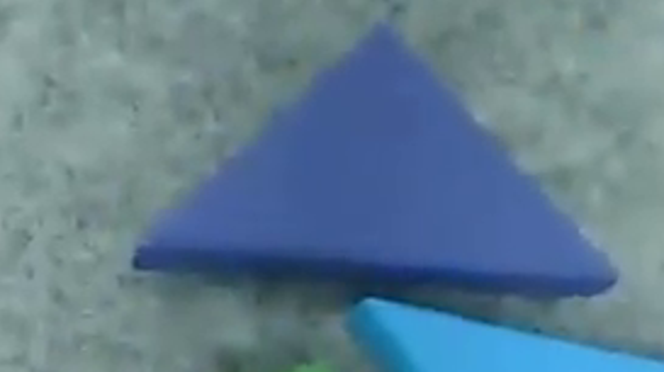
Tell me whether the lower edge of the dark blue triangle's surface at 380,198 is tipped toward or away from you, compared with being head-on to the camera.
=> toward me
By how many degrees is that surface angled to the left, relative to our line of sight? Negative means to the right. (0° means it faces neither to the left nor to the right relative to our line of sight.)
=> -21
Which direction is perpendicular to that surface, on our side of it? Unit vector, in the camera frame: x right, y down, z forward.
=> (0.30, -0.39, -0.87)
